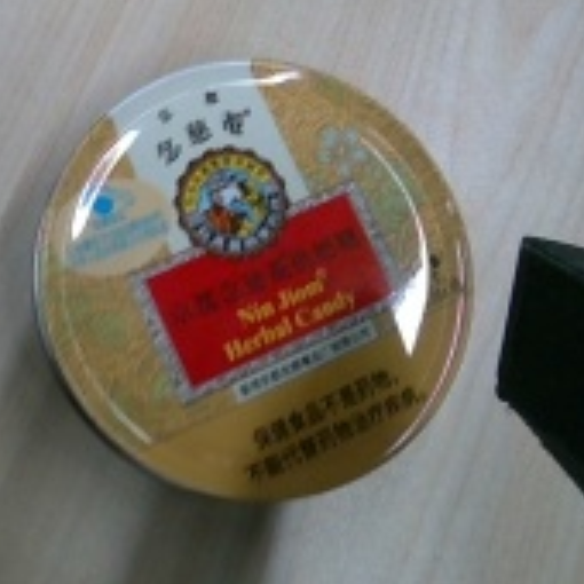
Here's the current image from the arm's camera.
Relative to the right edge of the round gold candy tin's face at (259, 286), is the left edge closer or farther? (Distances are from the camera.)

Closer.

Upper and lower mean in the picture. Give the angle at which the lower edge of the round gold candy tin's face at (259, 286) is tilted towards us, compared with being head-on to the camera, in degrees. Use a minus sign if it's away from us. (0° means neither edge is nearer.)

7

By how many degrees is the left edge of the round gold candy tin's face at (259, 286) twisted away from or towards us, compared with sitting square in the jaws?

6° towards.

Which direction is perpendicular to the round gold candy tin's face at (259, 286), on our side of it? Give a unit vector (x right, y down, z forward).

(0.29, -0.11, -0.95)

